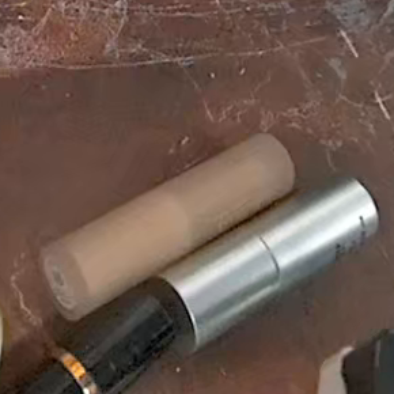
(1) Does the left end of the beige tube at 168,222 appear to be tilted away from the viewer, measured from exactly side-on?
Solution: No.
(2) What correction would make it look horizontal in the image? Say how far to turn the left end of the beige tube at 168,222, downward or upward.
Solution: Turn it 30° upward.
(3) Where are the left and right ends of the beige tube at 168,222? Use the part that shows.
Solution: 48,291 and 288,153
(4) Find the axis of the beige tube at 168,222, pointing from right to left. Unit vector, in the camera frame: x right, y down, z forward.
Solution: x=-0.75, y=0.40, z=-0.53
